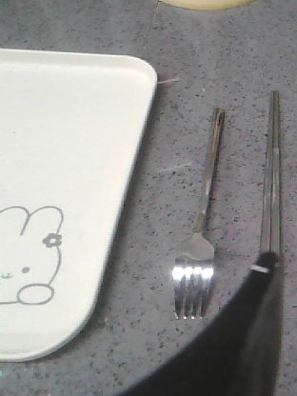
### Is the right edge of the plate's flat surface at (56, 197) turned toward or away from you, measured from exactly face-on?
toward me

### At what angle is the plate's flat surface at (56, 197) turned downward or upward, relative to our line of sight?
upward by 39 degrees

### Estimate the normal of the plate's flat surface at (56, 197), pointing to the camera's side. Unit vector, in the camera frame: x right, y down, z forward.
(-0.16, -0.59, -0.79)

